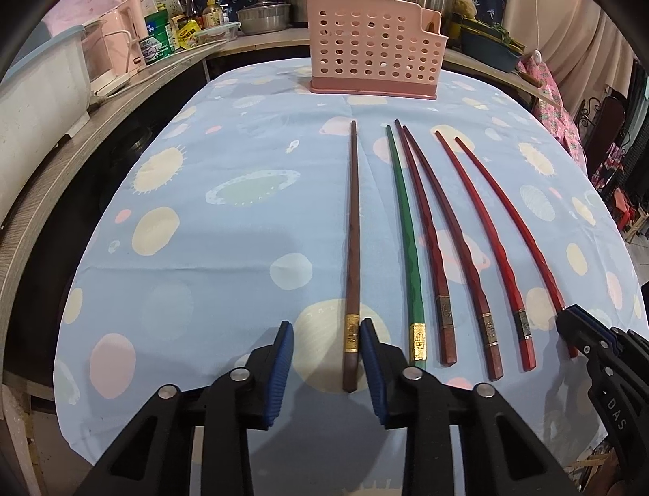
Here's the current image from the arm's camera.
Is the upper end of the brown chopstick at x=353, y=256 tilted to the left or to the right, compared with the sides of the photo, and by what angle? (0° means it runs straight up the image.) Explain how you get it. Ends: upper x=352, y=120; lower x=348, y=393
Result: 1° right
